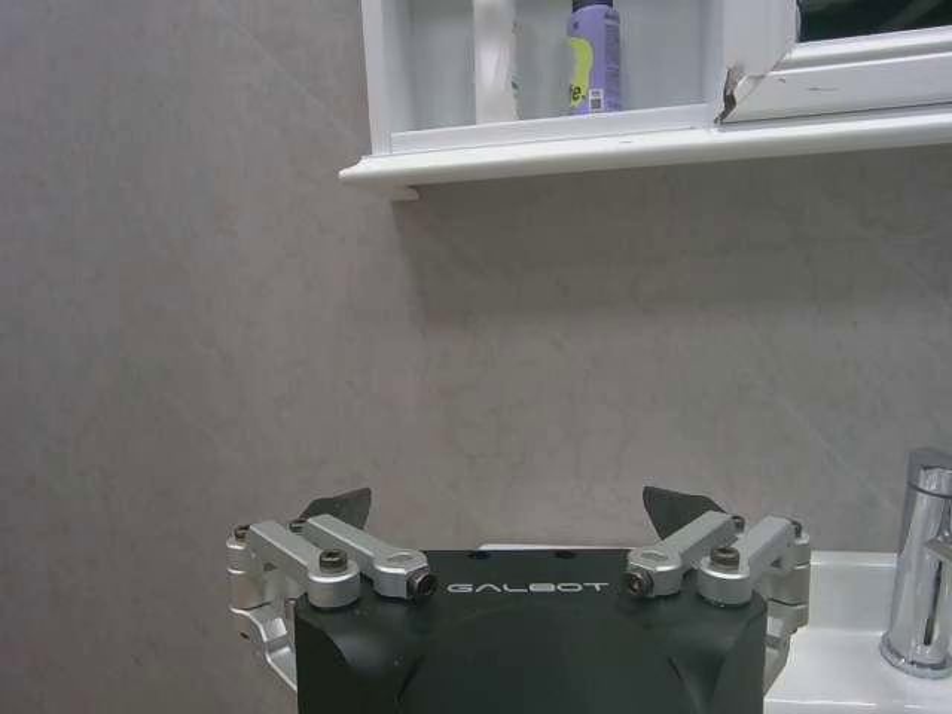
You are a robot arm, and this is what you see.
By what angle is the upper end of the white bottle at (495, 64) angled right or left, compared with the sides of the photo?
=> 1° right.
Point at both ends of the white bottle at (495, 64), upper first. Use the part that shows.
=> (496, 0) and (494, 122)
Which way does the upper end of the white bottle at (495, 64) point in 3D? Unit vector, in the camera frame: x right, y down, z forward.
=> x=0.01, y=-0.99, z=-0.11
